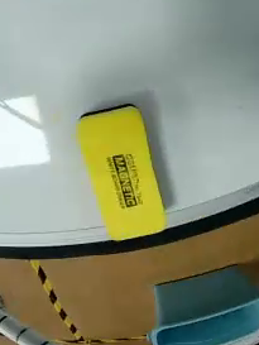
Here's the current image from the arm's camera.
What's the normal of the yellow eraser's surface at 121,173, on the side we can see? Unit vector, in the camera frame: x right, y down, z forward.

x=0.04, y=0.37, z=-0.93

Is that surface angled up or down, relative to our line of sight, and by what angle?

Down by 22°.

